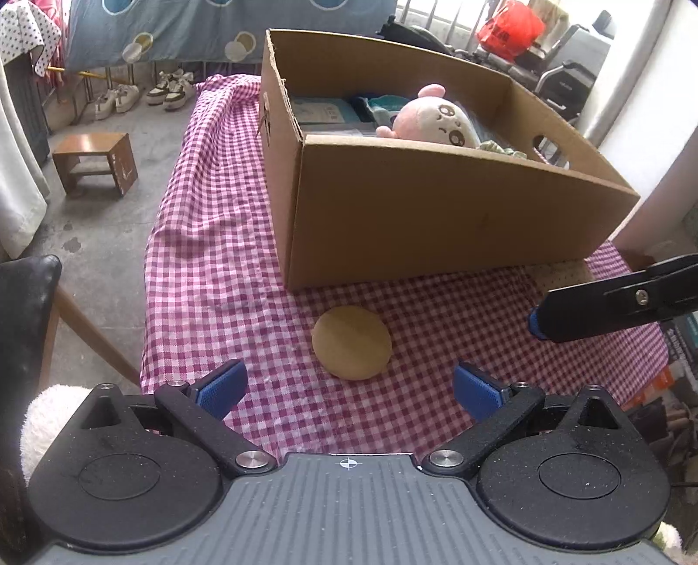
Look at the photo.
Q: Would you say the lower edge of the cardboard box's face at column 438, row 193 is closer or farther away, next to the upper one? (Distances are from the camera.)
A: Farther away
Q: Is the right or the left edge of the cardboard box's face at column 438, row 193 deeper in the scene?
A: Right
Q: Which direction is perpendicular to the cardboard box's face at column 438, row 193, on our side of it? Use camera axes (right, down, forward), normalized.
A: x=0.26, y=0.79, z=-0.55
